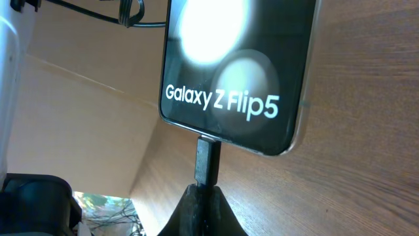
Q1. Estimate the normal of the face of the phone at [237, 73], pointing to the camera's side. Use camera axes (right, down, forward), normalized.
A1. (-0.62, 0.02, -0.79)

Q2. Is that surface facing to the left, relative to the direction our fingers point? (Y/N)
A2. Y

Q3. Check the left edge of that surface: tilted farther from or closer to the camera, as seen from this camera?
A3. farther

